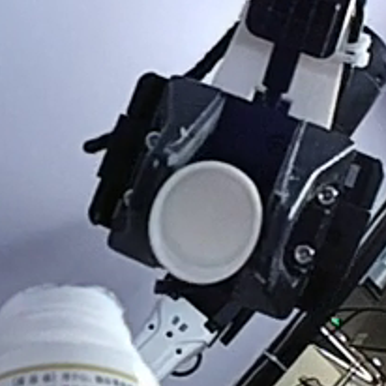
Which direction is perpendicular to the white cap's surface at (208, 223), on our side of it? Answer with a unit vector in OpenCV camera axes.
[-0.21, 0.22, -0.95]
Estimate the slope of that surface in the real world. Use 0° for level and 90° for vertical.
63 degrees.
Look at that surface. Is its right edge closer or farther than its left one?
Closer.
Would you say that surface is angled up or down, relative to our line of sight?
Down.
